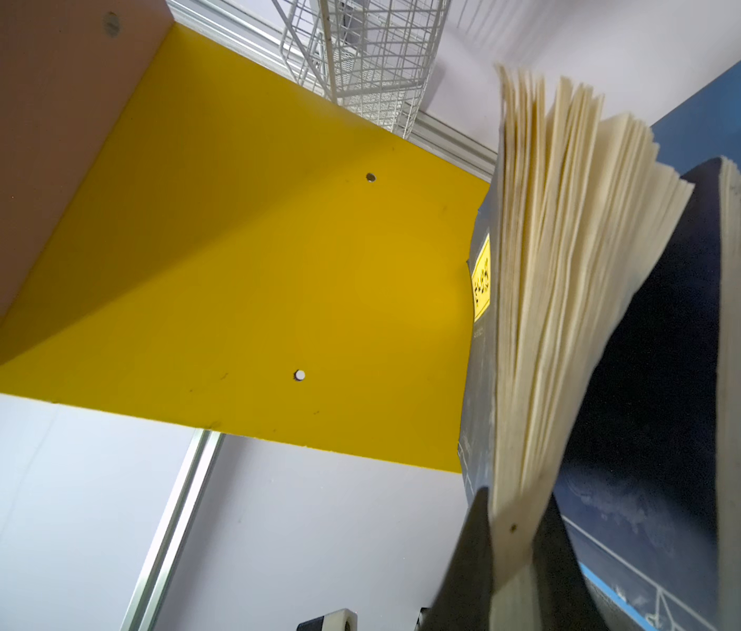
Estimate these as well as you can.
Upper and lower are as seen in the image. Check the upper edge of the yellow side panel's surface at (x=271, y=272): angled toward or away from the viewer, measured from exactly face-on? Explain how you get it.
Normal (right, down, forward): [0.05, -0.10, -0.99]
Result: Away from the viewer
